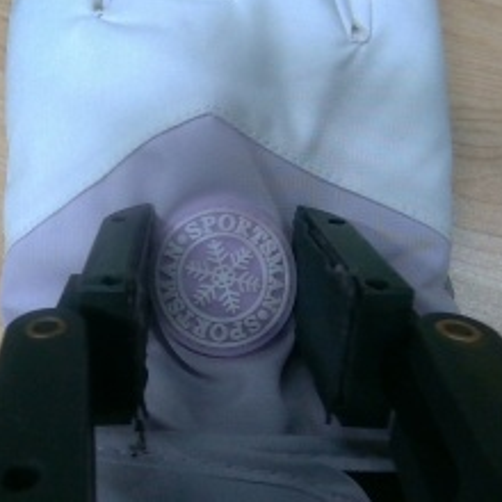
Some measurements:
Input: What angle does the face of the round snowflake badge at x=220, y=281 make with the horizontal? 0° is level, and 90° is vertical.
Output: 14 deg
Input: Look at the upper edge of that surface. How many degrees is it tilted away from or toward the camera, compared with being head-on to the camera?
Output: 3 deg away from the camera
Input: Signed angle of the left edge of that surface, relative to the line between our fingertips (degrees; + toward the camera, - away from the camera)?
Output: 0
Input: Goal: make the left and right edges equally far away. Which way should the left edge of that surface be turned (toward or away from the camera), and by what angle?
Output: turn it 6 deg away from the camera
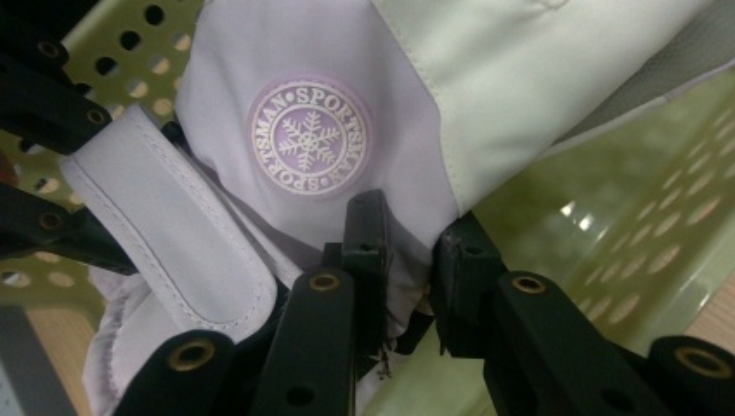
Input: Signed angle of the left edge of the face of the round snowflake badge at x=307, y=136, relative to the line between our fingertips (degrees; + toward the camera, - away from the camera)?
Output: -4
